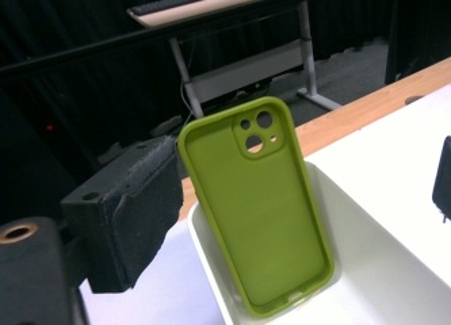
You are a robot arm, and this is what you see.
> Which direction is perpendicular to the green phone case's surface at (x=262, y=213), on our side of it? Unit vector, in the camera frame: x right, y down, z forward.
x=0.13, y=0.13, z=-0.98
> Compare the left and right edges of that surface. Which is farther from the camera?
Right
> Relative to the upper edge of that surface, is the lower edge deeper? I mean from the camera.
Yes
